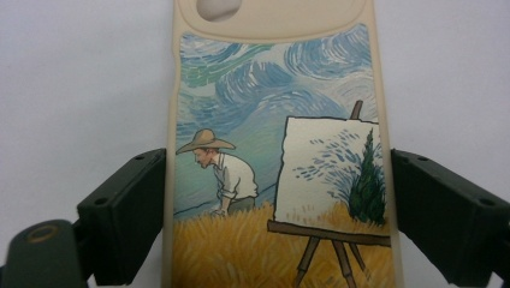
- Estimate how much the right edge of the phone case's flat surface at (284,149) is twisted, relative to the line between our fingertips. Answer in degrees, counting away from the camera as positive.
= -1
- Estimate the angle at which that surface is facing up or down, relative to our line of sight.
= Up by 11°.
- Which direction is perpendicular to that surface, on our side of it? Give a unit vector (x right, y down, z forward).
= [-0.01, -0.21, -0.98]
